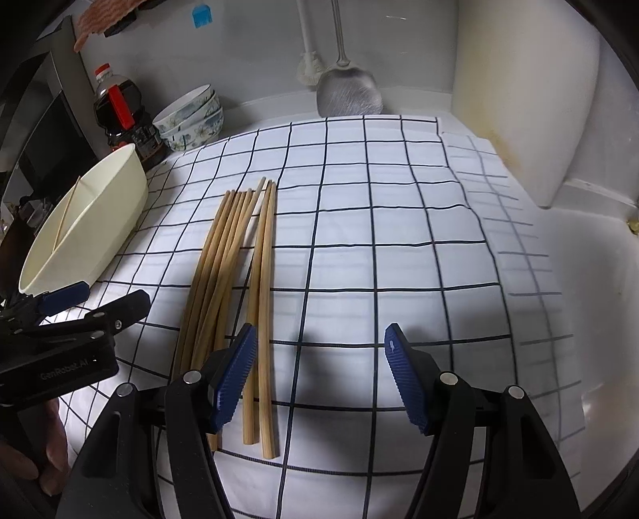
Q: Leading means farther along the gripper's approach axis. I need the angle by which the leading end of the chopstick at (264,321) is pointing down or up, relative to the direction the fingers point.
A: Up by 41 degrees.
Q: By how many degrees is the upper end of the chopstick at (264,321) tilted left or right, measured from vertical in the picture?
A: Right by 1 degree.
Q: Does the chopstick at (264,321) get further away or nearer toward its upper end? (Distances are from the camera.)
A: Further away.
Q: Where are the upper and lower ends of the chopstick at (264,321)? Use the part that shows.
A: (273,183) and (268,458)
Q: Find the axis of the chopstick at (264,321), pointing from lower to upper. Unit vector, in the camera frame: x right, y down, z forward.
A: (-0.08, -0.79, 0.60)
